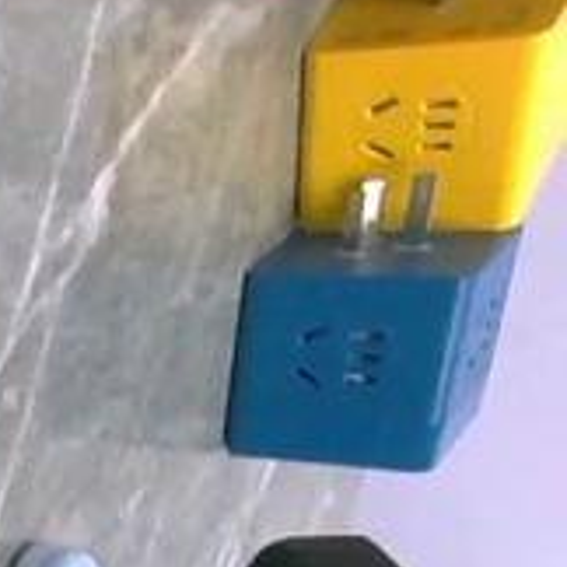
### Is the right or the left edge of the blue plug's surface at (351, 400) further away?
The left edge.

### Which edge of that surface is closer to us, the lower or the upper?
The upper edge.

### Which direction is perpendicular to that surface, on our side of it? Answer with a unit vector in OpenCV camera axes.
[-0.29, 0.22, -0.93]

